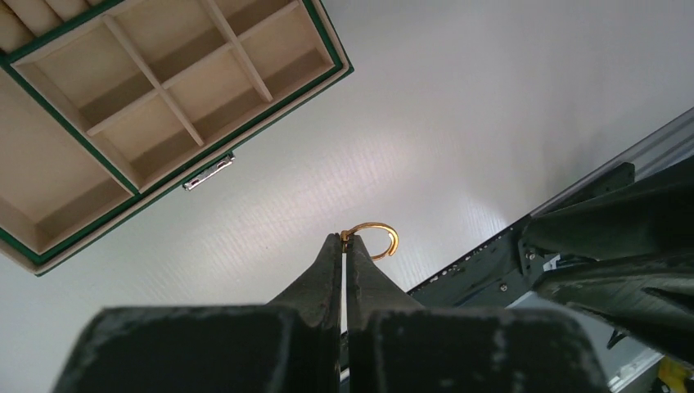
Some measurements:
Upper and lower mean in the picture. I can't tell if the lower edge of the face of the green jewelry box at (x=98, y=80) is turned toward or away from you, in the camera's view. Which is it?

away from me

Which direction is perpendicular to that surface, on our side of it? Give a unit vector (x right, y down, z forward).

x=0.42, y=0.42, z=-0.81

